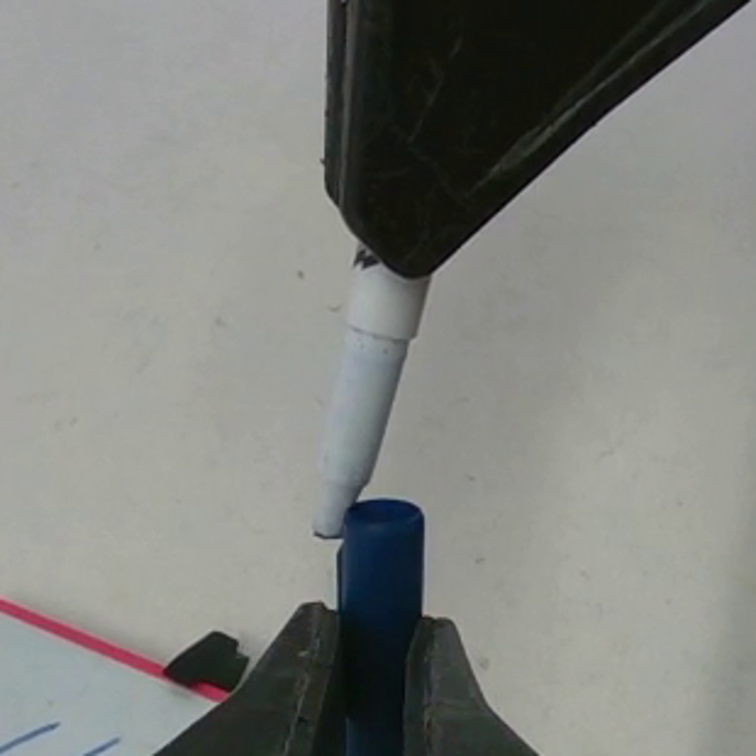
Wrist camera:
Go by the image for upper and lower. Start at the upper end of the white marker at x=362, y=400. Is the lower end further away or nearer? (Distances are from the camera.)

Further away

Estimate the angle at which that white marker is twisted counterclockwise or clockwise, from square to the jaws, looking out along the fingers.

15° clockwise

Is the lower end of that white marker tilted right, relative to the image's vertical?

No

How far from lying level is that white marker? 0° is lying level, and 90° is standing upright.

48°

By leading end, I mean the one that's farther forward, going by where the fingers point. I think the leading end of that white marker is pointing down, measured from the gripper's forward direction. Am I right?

No

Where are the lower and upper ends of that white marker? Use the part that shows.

x=327, y=538 and x=397, y=259

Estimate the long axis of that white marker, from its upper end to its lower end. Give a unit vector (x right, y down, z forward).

[-0.23, 0.88, 0.42]

